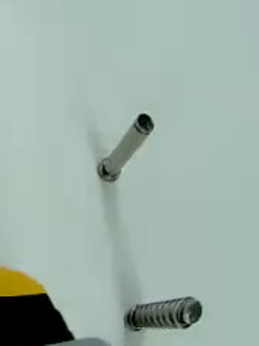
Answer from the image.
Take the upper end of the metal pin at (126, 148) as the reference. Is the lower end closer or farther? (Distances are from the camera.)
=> Farther.
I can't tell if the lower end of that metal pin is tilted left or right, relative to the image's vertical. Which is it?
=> Left.
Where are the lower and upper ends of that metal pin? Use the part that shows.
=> (102, 178) and (150, 116)
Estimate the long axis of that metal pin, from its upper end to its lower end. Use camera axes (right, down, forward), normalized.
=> [-0.41, 0.42, 0.81]
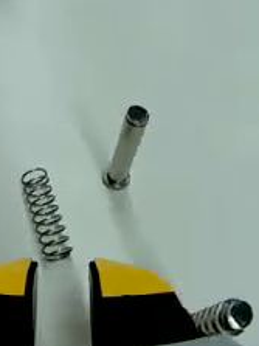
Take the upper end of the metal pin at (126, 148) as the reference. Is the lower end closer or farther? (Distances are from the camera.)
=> Farther.
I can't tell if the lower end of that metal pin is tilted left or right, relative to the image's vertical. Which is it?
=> Left.
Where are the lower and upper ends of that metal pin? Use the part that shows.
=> (112, 189) and (140, 106)
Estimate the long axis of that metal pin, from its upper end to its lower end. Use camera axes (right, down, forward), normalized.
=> [-0.22, 0.54, 0.81]
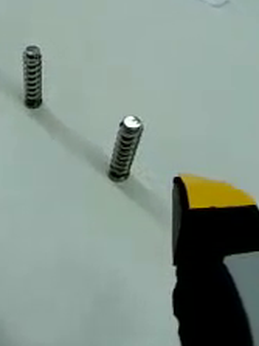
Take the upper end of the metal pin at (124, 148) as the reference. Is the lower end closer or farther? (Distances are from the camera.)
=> Farther.
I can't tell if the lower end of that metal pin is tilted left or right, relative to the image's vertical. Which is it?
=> Left.
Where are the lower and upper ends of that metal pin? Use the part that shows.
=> (115, 181) and (134, 116)
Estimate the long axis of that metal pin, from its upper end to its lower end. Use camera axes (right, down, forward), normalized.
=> [-0.19, 0.59, 0.78]
